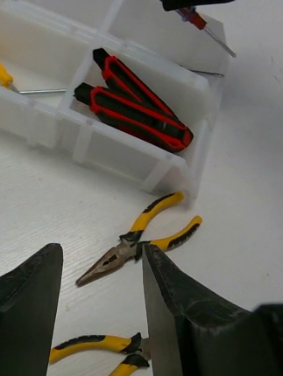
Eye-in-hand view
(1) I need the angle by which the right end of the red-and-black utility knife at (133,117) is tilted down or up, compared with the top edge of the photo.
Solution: 26° down
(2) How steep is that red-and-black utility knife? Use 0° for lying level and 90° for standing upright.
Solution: 22°
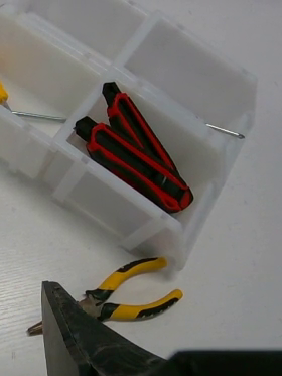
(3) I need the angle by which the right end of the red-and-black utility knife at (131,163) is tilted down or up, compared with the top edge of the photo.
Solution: 36° down
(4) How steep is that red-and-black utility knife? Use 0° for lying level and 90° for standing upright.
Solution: 21°
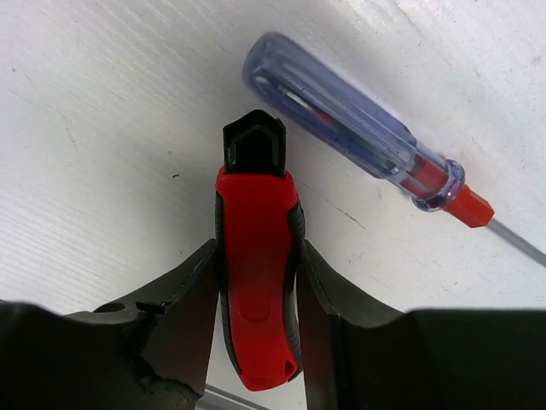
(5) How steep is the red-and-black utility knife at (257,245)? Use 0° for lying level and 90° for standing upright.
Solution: 6°
